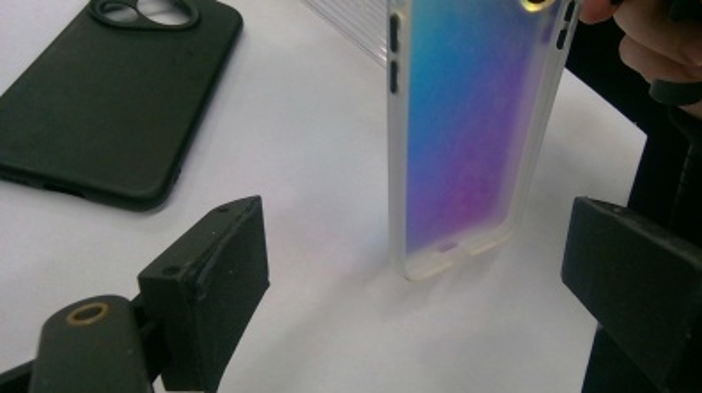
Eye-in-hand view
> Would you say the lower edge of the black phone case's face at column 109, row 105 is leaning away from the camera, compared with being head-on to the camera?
No
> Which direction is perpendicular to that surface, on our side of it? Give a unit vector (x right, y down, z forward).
(0.34, -0.53, -0.78)
